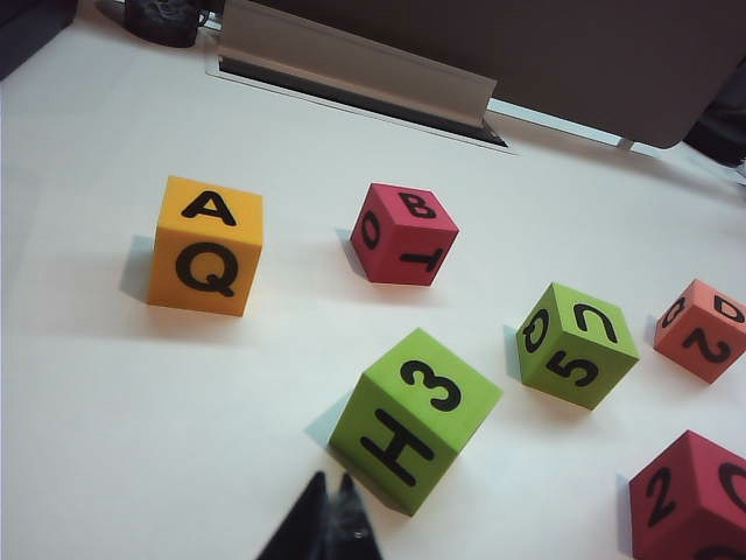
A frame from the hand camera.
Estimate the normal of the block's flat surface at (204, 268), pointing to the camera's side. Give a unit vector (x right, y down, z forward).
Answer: x=0.15, y=0.62, z=-0.77
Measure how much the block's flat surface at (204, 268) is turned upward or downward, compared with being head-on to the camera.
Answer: 38° down.
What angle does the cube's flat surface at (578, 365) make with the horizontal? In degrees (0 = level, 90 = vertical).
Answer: 90°.
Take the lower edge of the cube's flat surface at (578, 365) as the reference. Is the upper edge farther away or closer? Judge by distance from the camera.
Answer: Closer.
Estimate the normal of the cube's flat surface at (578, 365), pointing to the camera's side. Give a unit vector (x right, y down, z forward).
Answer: x=-0.16, y=0.56, z=-0.82
